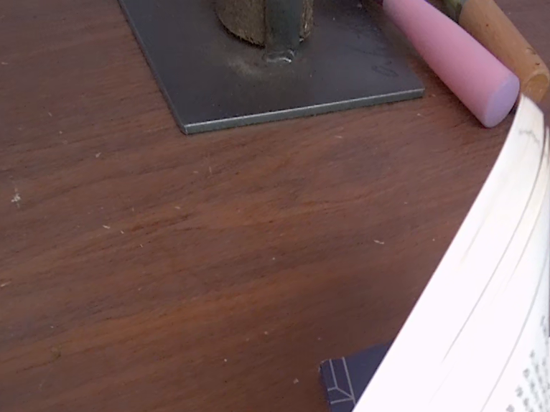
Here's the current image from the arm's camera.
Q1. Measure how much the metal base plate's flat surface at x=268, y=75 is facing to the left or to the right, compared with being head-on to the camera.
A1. 4° right

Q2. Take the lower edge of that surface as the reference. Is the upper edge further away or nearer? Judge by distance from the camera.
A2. Further away

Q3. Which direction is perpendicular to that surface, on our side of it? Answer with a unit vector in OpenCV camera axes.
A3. (0.02, -0.75, -0.66)

